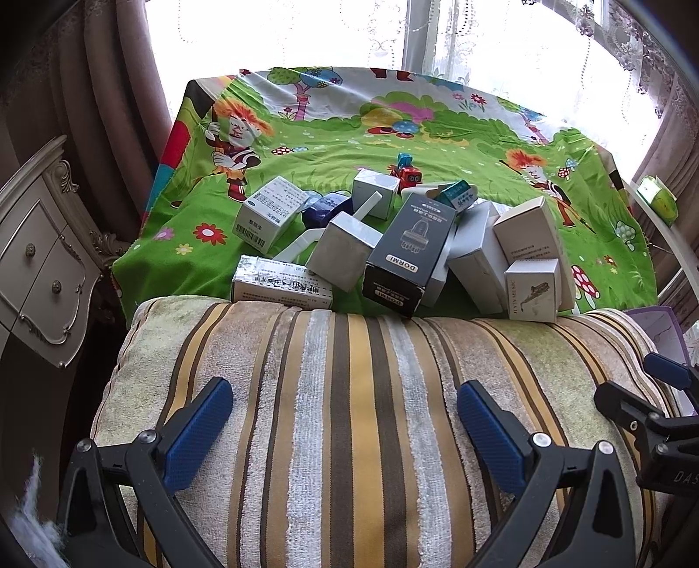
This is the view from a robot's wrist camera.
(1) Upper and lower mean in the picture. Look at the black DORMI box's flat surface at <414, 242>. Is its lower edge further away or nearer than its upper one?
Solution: Nearer
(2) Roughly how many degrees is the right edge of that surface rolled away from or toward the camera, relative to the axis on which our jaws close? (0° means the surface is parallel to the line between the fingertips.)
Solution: 0°
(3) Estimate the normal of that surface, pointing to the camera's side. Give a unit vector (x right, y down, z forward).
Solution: (0.03, -0.54, -0.84)
